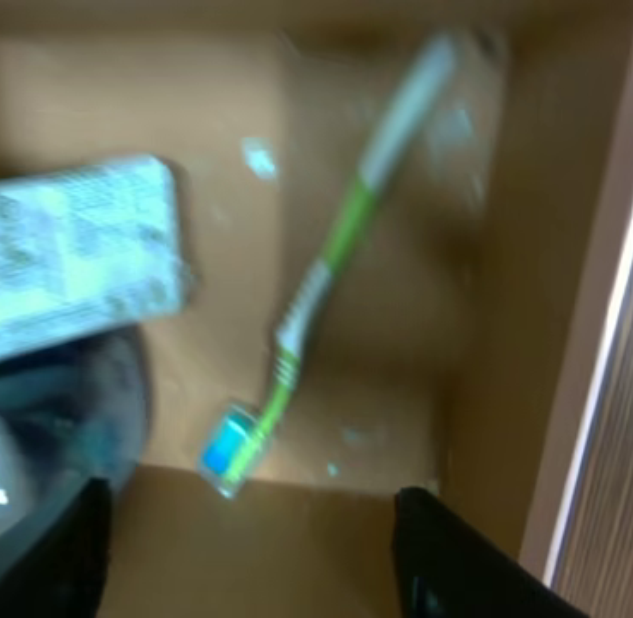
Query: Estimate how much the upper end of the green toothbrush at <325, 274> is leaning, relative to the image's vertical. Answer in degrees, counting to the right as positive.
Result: 26
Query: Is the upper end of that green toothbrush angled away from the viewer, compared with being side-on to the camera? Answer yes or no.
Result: No
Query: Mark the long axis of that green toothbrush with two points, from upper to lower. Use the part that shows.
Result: <441, 33> and <220, 493>
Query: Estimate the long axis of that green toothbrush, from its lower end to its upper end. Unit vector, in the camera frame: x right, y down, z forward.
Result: x=0.41, y=-0.84, z=-0.35
